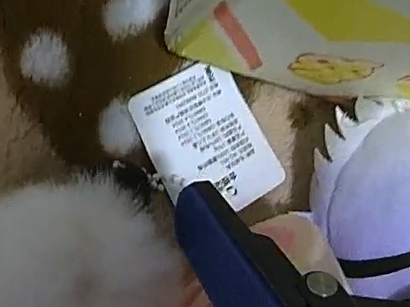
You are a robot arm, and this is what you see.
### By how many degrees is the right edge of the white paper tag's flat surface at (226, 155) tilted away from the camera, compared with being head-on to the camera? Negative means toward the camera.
24

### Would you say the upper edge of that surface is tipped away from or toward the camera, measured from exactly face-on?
away

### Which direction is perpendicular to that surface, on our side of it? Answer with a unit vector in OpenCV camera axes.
x=0.36, y=-0.17, z=-0.92

